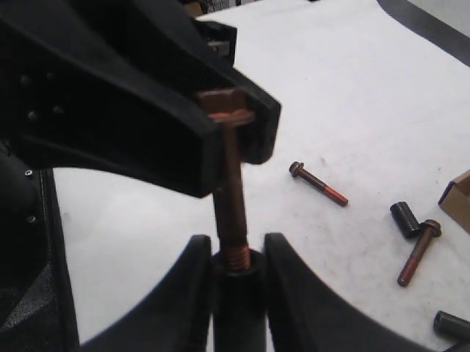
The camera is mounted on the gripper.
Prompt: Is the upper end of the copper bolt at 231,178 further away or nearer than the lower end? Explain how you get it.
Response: Ends: upper 229,88; lower 232,270
Axis, lower to upper (right, down, forward): [-0.02, -0.96, -0.27]
Result: Nearer.

